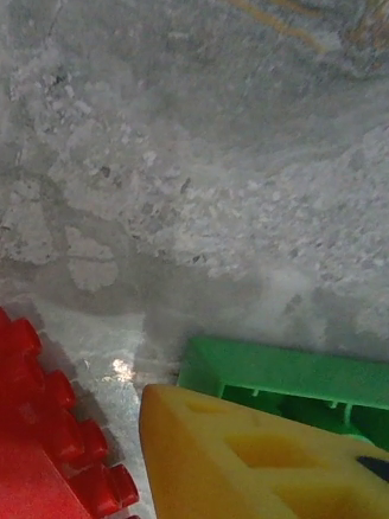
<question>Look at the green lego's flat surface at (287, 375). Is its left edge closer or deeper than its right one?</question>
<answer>Closer.</answer>
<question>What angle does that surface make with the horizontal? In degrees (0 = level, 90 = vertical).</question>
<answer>88°.</answer>
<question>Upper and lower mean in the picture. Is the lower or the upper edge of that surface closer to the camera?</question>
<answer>The lower edge.</answer>
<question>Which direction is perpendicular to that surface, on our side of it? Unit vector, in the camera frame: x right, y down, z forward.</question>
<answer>x=0.24, y=-0.94, z=-0.26</answer>
